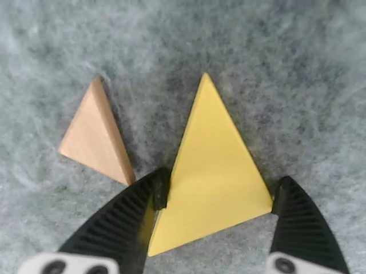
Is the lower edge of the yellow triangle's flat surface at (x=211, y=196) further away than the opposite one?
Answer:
yes
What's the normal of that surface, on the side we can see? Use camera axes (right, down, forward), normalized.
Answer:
[-0.06, 0.47, -0.88]
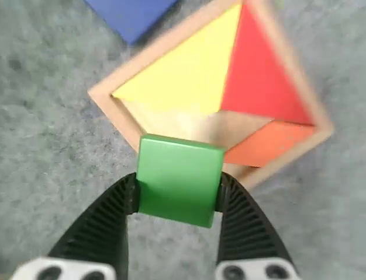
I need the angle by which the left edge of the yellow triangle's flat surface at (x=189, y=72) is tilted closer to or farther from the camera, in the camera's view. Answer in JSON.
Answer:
{"direction": "closer", "degrees": 7}
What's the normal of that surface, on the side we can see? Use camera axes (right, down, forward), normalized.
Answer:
[0.09, 0.25, -0.96]
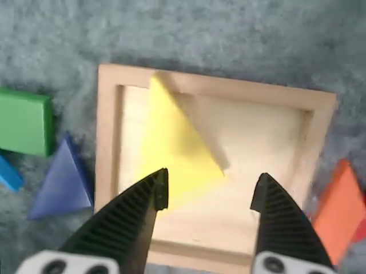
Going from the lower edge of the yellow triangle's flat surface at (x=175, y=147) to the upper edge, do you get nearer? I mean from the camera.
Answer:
yes
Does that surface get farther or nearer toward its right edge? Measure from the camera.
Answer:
nearer
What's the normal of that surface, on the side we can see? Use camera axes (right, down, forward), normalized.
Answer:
[-0.11, 0.33, -0.94]
